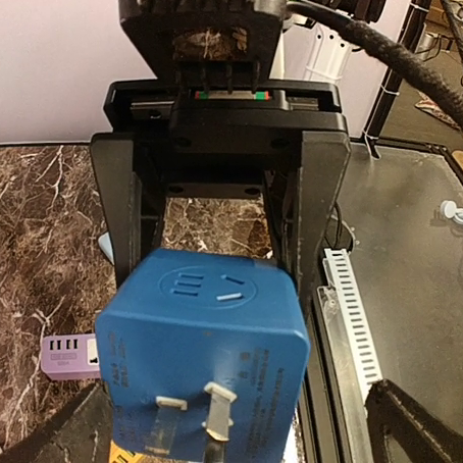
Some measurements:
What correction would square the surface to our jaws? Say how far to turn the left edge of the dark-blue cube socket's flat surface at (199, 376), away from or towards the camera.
turn it 2 degrees towards the camera
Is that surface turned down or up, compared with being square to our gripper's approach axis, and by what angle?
13 degrees up
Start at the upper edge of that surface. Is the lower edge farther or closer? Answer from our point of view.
farther
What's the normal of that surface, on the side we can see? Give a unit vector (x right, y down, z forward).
(-0.05, 0.23, -0.97)
